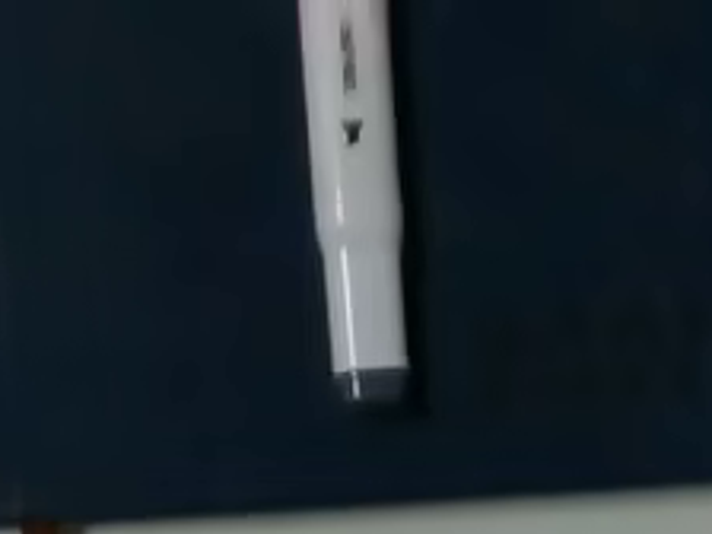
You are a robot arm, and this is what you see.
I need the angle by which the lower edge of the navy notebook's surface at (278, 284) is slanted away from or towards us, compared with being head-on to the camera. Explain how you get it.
Normal (right, down, forward): [0.01, -0.20, -0.98]
Result: Towards us by 11°
